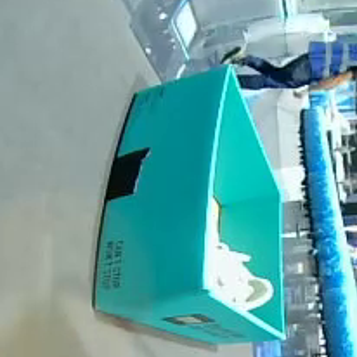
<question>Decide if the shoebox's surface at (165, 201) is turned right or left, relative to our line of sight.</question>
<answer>left</answer>
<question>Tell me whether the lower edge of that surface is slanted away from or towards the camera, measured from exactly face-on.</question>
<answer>towards</answer>
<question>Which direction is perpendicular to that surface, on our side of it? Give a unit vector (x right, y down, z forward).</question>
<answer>(-0.46, -0.49, -0.74)</answer>
